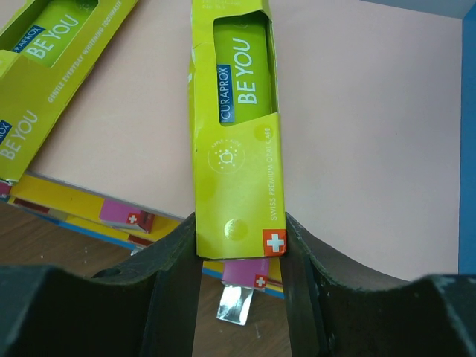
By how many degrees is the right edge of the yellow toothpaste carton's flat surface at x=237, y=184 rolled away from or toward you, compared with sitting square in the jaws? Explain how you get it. Normal (right, down, forward): [-0.03, -0.19, -0.98]
Line between the fingertips: [1.00, 0.00, -0.02]
Result: Toward me by 1 degree.
